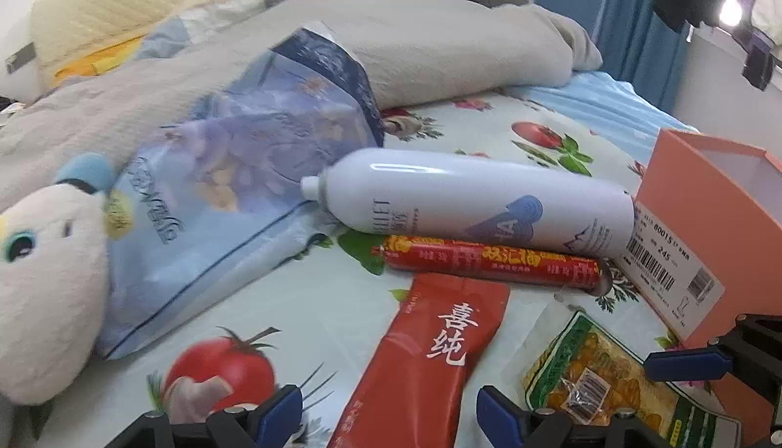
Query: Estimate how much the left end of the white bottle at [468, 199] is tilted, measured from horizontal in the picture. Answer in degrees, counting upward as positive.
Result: 7
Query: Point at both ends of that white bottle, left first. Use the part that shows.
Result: [300, 187] and [633, 228]
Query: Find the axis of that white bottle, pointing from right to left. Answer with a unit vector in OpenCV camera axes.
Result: x=-1.00, y=-0.08, z=0.05
